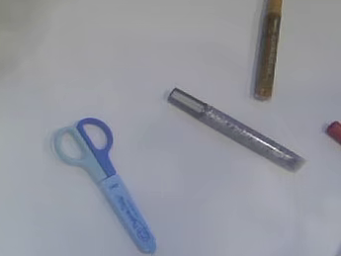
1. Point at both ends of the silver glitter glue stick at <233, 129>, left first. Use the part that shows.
<170, 93> and <300, 167>
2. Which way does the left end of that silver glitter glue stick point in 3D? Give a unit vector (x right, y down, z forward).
(-0.84, -0.51, -0.17)
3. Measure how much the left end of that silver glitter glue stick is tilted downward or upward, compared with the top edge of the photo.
Upward by 30 deg.
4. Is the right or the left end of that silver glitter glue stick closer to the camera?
The left end.
